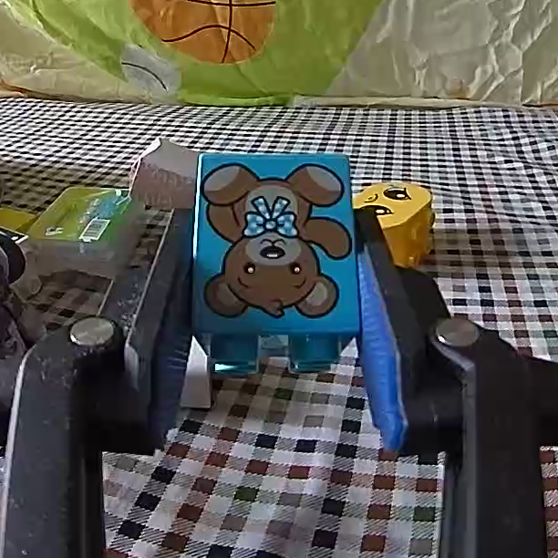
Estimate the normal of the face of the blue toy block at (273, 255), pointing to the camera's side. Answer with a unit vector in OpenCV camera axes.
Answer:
x=0.01, y=-0.25, z=-0.97
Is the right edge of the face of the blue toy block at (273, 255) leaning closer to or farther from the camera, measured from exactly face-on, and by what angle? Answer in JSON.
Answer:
{"direction": "none", "degrees": 0}
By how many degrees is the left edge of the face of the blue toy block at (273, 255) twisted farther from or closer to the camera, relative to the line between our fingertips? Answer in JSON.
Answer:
{"direction": "none", "degrees": 0}
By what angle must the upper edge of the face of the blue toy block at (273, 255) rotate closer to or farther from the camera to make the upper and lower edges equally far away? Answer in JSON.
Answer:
{"turn": "closer", "degrees": 17}
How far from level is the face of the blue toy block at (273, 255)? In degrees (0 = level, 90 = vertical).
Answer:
43 deg
